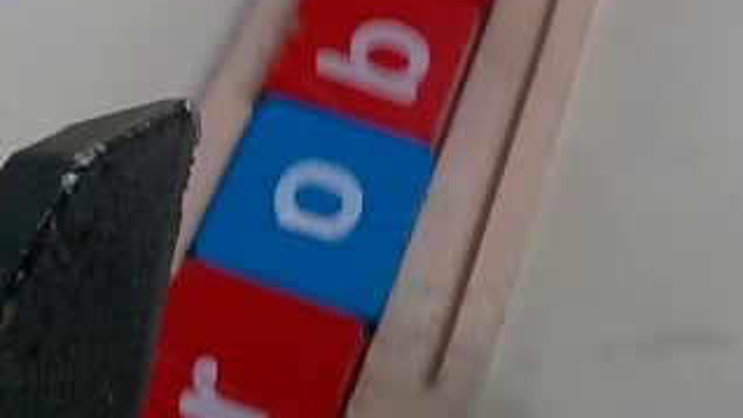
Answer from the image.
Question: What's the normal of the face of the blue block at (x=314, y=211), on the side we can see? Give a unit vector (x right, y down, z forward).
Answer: [0.06, -0.36, -0.93]

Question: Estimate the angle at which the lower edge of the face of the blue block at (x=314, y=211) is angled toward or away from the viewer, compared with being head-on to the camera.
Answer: toward the viewer by 21°

